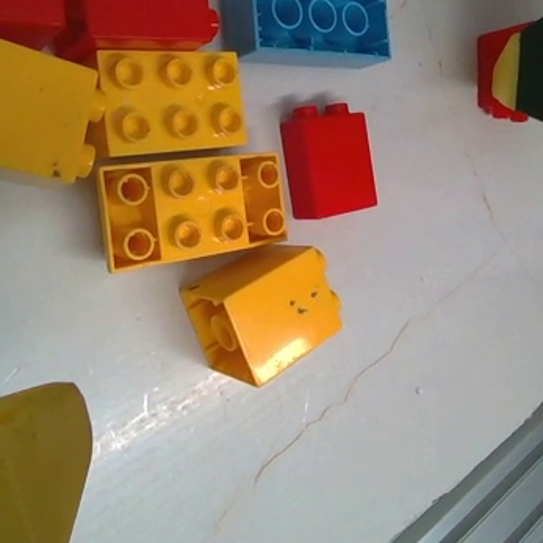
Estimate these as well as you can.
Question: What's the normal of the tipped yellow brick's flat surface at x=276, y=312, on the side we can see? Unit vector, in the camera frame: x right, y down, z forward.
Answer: x=0.54, y=0.06, z=-0.84

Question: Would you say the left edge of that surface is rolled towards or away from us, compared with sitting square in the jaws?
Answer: Towards

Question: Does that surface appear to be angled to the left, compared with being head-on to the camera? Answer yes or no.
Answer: No

